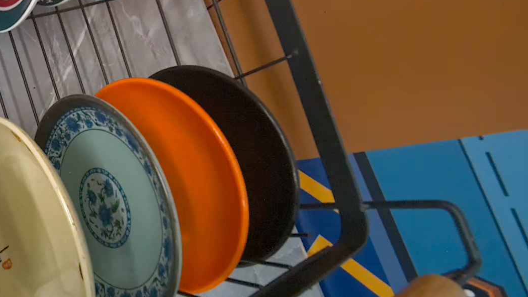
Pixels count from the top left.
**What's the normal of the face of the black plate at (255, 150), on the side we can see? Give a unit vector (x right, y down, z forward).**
(-0.22, 0.13, -0.97)

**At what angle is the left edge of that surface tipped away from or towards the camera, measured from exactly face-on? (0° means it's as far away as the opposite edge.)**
14° away from the camera

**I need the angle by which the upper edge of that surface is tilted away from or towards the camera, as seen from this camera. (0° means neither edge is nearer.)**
8° towards the camera

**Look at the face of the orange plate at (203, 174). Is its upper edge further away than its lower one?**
no

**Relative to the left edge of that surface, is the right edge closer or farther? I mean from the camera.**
closer

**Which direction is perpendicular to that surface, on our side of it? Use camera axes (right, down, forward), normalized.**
(-0.29, 0.17, -0.94)

